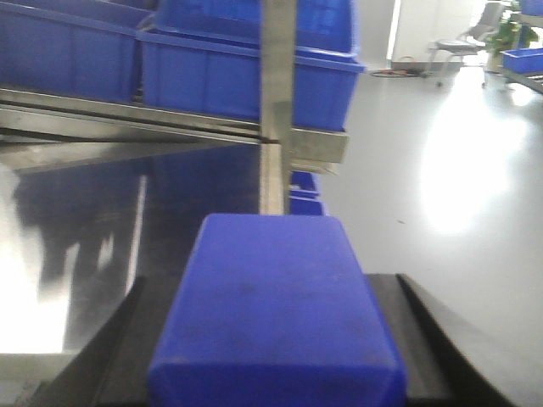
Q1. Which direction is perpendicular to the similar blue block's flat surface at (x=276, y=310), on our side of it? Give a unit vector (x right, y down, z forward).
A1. [-0.02, -0.91, -0.41]

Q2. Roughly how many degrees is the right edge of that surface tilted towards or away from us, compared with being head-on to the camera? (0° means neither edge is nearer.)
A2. 1° towards.

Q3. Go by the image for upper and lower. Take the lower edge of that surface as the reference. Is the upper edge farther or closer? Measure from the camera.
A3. Farther.

